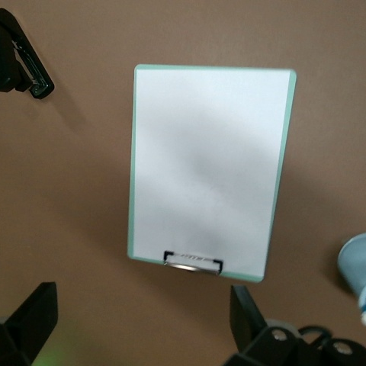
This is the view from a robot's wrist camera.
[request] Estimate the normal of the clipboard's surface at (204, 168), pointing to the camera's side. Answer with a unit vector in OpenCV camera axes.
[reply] (-0.20, 0.21, -0.96)
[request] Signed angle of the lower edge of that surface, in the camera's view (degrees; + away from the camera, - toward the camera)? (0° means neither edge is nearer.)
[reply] 10
